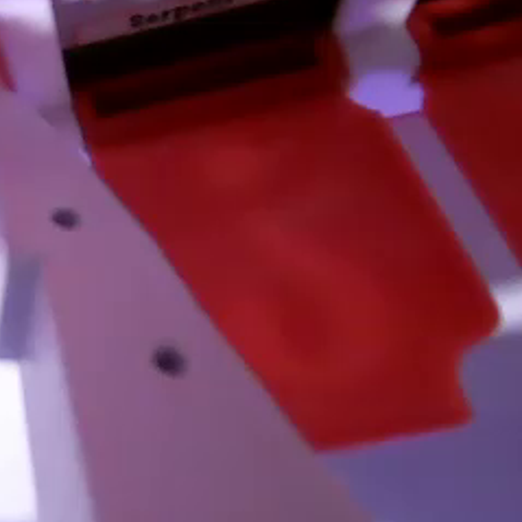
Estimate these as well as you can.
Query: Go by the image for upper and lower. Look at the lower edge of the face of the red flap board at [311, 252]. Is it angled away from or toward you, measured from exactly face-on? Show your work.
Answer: Normal (right, down, forward): [0.11, -0.30, -0.95]
Result: Toward me.
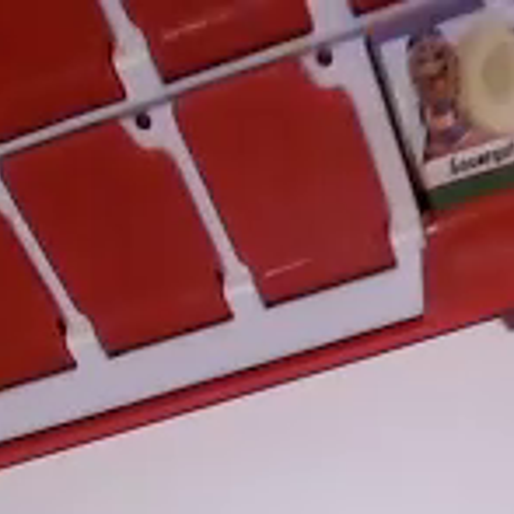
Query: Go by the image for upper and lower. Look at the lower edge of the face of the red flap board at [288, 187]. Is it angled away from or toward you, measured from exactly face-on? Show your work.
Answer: Normal (right, down, forward): [-0.02, 0.45, -0.89]
Result: Away from me.
